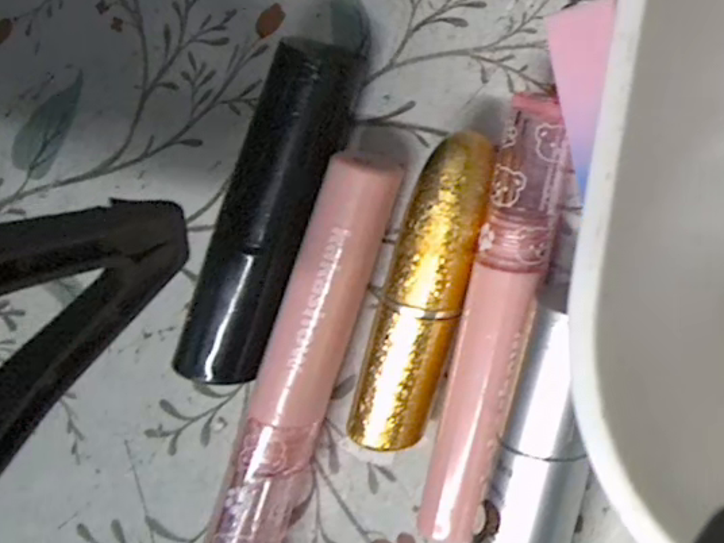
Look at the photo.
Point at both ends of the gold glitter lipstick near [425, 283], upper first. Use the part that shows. [467, 131] and [380, 451]
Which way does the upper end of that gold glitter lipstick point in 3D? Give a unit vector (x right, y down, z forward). x=0.18, y=-0.93, z=-0.33
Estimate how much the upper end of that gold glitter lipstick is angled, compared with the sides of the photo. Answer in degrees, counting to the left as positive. -15
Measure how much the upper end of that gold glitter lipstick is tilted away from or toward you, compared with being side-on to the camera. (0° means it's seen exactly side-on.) toward by 20 degrees
